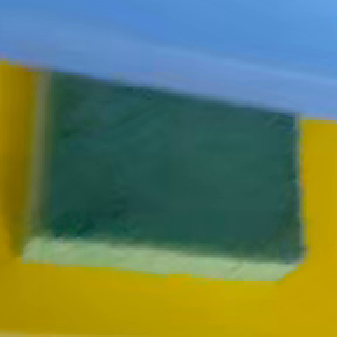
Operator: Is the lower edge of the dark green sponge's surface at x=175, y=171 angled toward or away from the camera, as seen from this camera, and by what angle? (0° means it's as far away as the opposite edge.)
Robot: 22 degrees toward
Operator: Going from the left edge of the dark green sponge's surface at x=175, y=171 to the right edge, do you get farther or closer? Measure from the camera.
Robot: Farther
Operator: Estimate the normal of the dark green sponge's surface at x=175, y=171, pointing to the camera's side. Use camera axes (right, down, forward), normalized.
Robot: [0.33, -0.36, -0.87]
